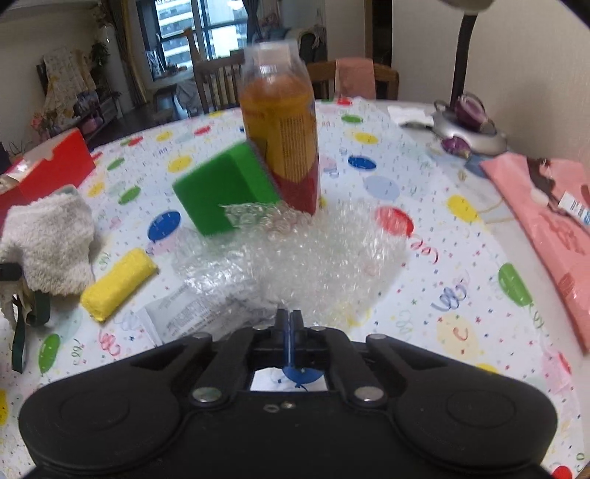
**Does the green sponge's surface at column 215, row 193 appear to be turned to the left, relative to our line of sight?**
Yes

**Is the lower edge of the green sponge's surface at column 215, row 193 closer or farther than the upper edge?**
Farther

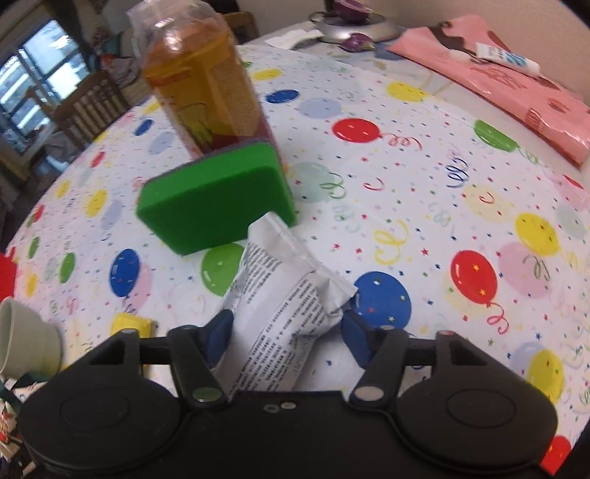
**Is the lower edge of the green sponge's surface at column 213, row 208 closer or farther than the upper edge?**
Farther

